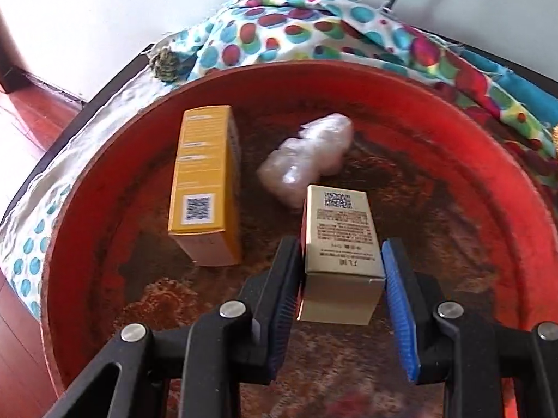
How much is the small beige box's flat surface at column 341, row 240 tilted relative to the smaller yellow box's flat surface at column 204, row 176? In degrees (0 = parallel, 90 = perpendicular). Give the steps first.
Normal (right, down, forward): [-0.02, -0.67, -0.74]
Other normal: [-0.07, -0.46, -0.89]
Result: 15 deg
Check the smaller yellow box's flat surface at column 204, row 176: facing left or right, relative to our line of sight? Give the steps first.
Normal (right, down, forward): [-0.07, -0.46, -0.89]
Result: left
